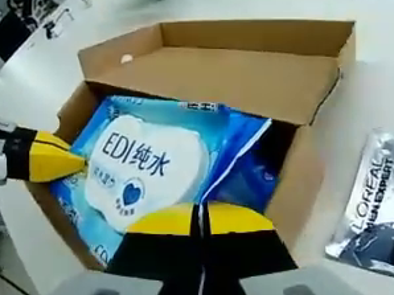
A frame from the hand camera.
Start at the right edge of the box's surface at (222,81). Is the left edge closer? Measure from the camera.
No.
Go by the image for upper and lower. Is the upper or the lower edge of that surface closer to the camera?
The lower edge.
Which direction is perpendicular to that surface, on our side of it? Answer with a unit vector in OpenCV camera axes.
(-0.15, -0.83, -0.54)
